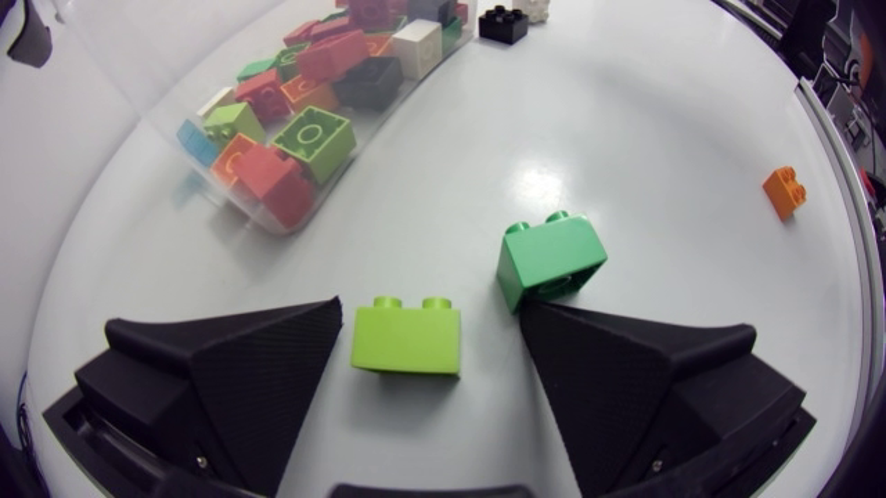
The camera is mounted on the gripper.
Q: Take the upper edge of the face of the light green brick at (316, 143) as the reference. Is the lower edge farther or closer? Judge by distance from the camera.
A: Farther
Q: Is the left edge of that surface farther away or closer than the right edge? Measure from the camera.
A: Closer
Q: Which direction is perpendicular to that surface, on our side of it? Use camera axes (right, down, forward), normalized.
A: (0.89, 0.39, -0.22)
